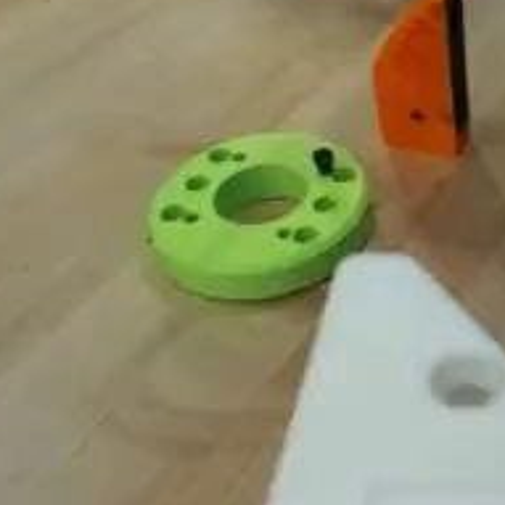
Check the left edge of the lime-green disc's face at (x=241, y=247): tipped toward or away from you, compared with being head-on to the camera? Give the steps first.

Normal (right, down, forward): [-0.20, -0.71, -0.68]
Result: away from me

